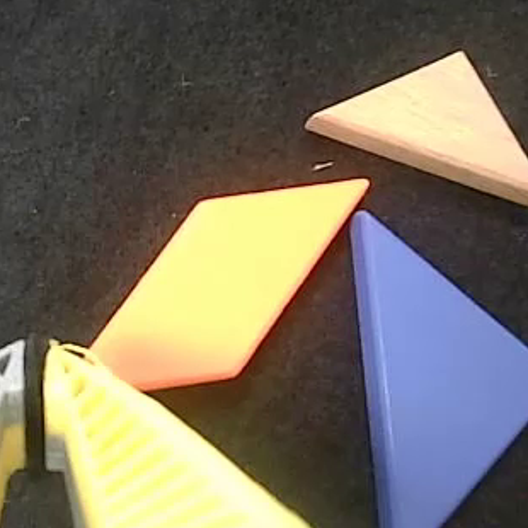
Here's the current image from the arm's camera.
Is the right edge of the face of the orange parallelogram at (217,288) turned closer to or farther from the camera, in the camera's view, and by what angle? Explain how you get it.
Normal (right, down, forward): (0.21, -0.21, -0.95)
Result: 9 degrees farther
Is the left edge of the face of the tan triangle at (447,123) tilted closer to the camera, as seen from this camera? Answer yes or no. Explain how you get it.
Normal (right, down, forward): (0.15, -0.18, -0.97)
Result: yes
